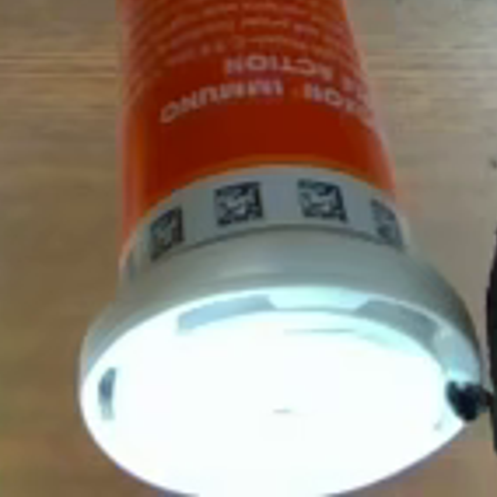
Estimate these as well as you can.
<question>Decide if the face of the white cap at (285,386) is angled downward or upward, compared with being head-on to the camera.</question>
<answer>down</answer>
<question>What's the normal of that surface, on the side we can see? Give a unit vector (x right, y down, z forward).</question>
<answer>[0.06, 0.75, -0.66]</answer>
